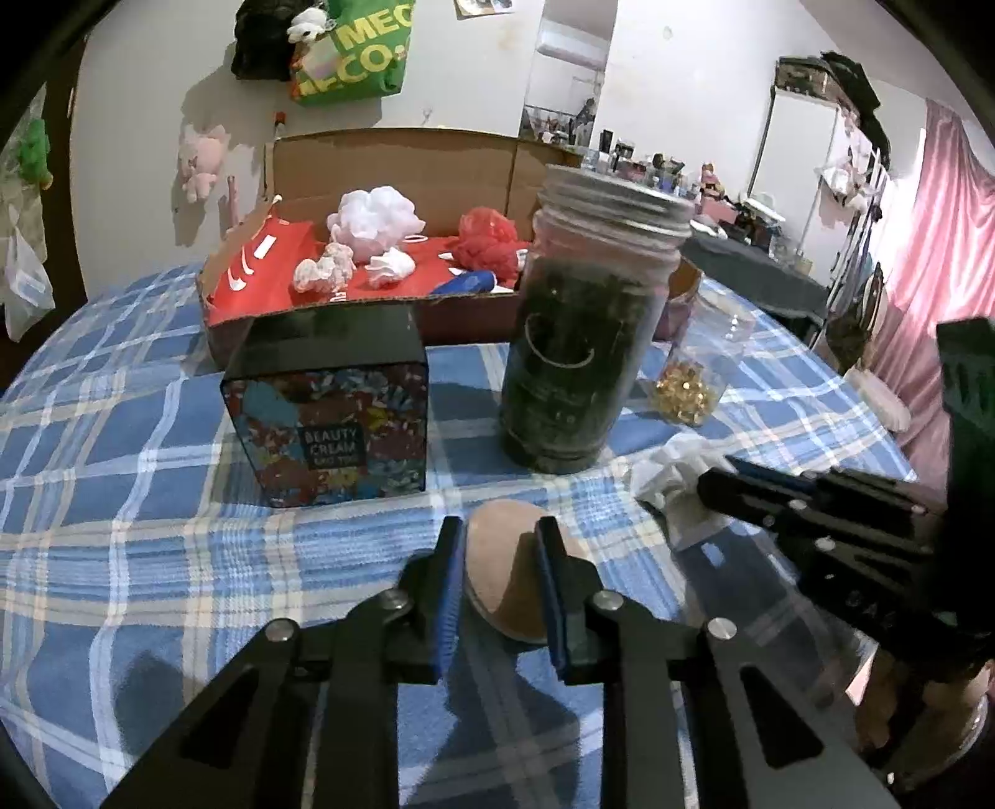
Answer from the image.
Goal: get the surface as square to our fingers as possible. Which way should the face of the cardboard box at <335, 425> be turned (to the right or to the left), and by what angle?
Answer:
turn it left by 18°
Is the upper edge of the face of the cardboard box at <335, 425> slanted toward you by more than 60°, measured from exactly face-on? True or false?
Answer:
false
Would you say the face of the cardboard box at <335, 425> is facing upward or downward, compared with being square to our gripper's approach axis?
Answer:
down
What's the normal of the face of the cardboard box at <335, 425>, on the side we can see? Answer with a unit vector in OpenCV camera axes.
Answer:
(0.28, 0.63, -0.72)
